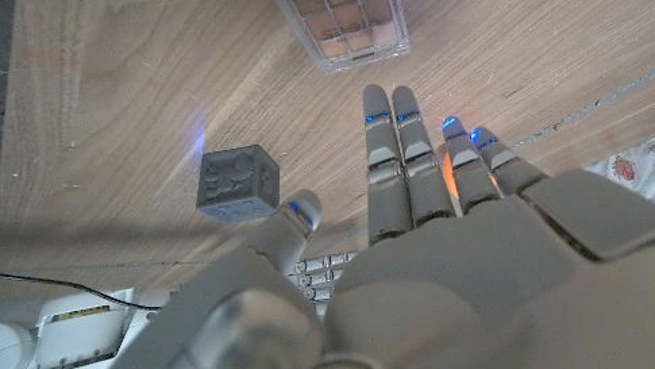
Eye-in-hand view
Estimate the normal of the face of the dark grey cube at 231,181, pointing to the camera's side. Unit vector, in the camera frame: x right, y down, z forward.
(-0.23, -0.36, -0.90)
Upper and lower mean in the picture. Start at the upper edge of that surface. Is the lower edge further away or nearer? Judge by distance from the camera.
nearer
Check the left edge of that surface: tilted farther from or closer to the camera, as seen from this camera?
farther
